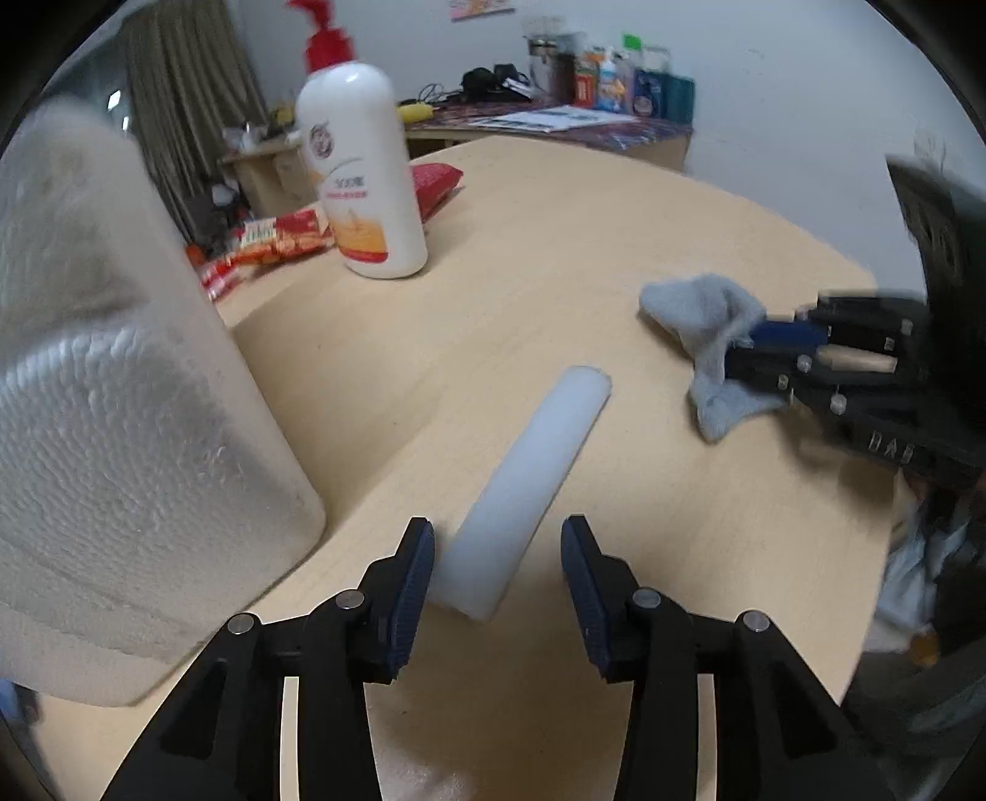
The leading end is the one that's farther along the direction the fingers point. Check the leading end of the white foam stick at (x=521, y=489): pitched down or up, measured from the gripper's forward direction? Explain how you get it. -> Ends: upper (x=591, y=366); lower (x=446, y=609)
Axis, lower to upper (right, down, forward): x=0.51, y=-0.73, z=0.46
Fingers: x=-0.01, y=-0.19, z=0.98
Result: up
